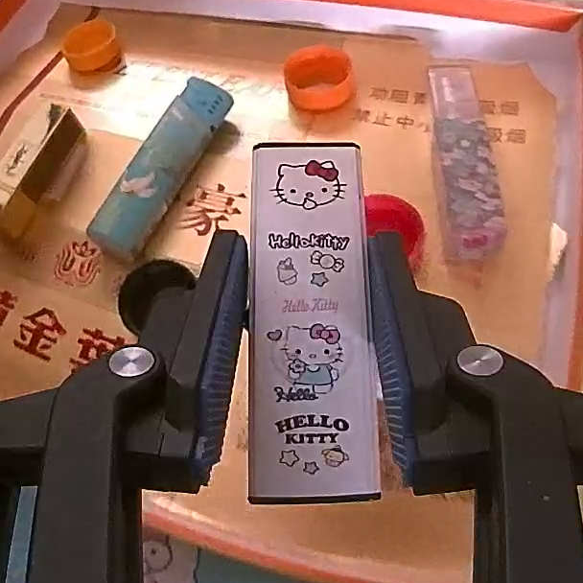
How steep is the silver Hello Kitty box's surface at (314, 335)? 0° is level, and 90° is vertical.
10 degrees
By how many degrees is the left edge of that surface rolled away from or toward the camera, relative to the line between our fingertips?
3 degrees away
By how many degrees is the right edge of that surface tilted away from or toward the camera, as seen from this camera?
3 degrees toward
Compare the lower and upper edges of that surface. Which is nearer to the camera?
lower
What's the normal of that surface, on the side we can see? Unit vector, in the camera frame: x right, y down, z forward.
[-0.09, -0.25, -0.96]
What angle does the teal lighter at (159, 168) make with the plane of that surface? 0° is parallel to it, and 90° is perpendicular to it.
4 degrees
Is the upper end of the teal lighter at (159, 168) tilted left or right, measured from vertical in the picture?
right
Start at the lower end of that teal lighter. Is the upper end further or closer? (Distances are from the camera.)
further
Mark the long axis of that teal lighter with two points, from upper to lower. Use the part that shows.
(214, 83) and (106, 253)
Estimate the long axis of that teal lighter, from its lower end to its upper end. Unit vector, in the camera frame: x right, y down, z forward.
[0.41, -0.87, 0.26]
